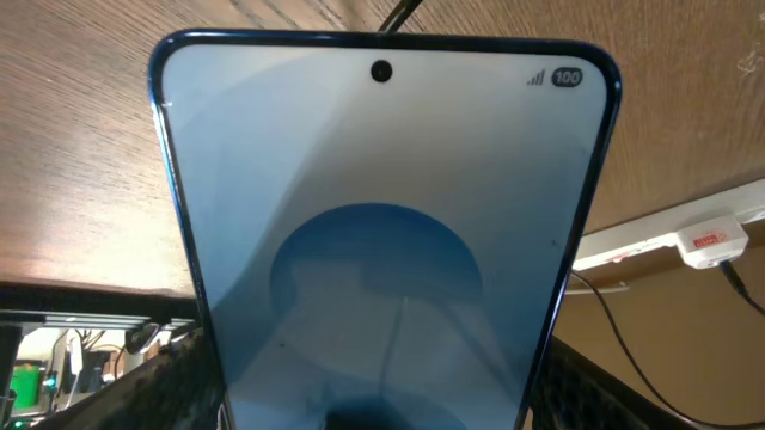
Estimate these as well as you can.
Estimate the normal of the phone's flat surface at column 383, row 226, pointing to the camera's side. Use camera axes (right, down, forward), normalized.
[-0.03, 0.42, -0.91]
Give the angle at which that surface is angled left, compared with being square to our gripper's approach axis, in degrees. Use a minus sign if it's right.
2
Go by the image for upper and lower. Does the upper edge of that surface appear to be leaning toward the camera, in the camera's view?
yes
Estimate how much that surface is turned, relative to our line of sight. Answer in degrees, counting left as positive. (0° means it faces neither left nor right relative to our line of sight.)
2
